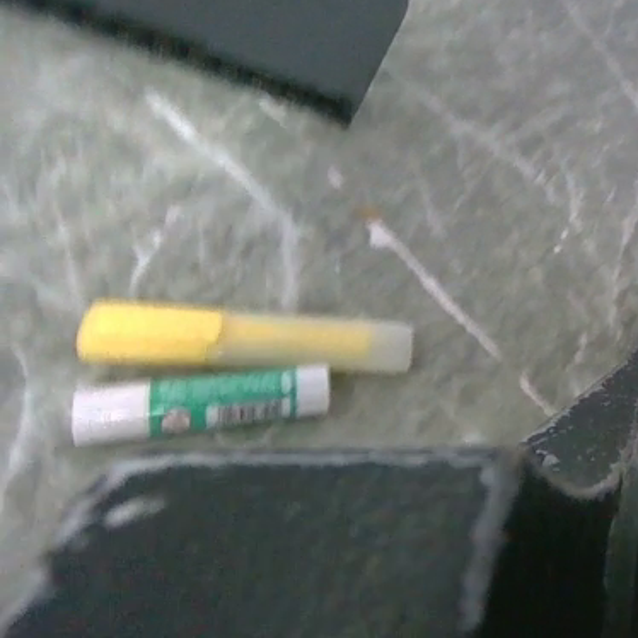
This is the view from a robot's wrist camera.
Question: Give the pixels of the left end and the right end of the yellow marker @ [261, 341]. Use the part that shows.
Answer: [77, 334] and [412, 348]

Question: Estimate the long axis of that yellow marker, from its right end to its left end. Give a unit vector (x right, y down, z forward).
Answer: [-0.99, -0.09, -0.05]

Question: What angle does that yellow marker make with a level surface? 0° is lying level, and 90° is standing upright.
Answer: 2 deg

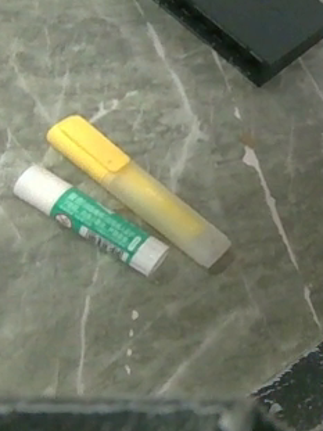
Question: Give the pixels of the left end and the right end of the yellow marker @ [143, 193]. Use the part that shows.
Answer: [57, 122] and [220, 257]

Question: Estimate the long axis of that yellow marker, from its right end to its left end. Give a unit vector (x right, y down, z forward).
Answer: [-0.74, -0.65, 0.17]

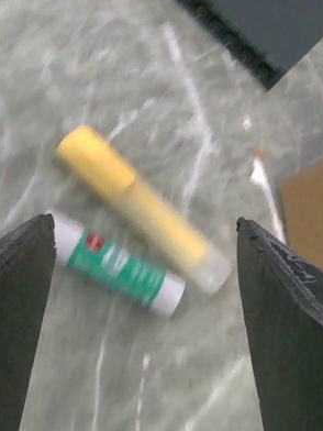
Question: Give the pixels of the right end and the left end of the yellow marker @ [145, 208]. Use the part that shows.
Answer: [222, 284] and [68, 134]

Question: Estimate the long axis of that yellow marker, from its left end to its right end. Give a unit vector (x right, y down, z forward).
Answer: [0.72, 0.69, 0.07]

